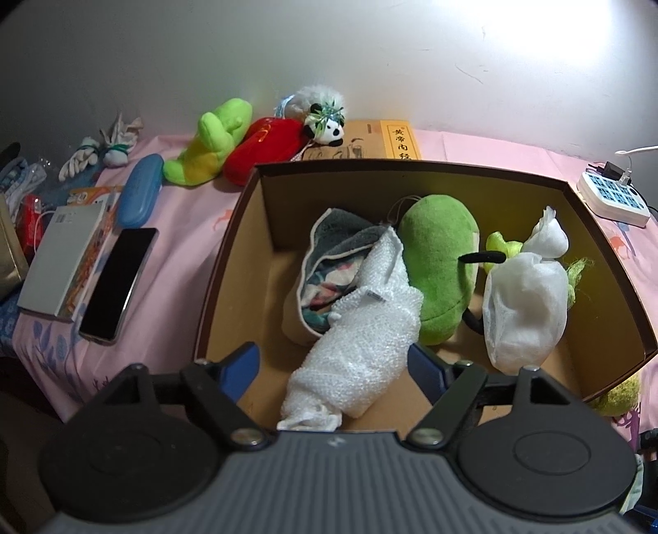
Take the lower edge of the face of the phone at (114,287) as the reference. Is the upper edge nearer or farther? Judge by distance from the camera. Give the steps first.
Normal (right, down, forward): x=-0.07, y=-0.55, z=-0.83
Result: Farther.
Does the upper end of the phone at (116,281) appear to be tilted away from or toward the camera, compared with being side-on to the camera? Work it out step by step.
Ends: upper (143,221); lower (95,342)
Axis, lower to upper (right, down, forward): x=0.08, y=-0.84, z=0.54
Result: Away.
